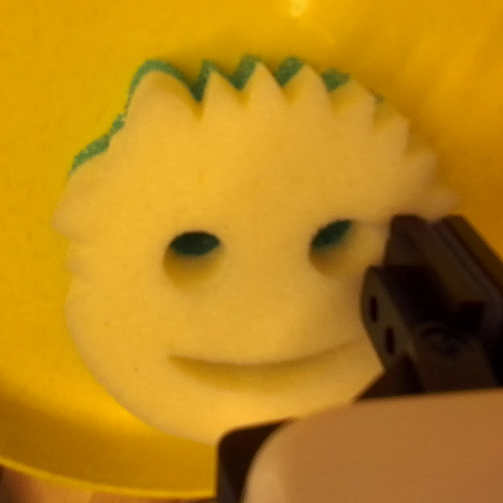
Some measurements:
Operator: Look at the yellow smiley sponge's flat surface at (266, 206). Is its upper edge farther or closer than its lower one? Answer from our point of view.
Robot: Closer.
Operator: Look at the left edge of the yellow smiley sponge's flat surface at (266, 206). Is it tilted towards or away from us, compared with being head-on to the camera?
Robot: Towards.
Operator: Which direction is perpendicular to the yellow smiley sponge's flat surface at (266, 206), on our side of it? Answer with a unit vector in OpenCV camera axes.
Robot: (0.20, 0.41, -0.89)
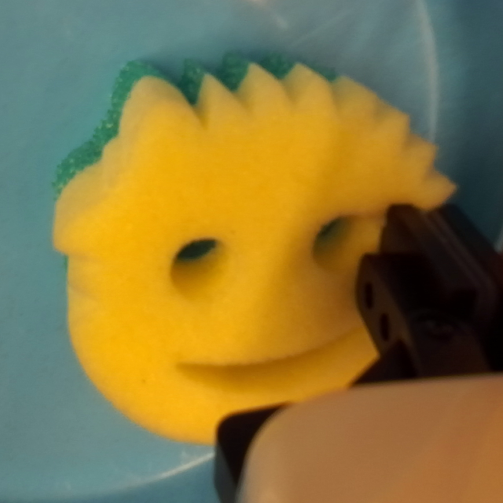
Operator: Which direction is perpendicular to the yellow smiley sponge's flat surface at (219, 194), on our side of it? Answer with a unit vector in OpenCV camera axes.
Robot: (0.32, 0.44, -0.84)
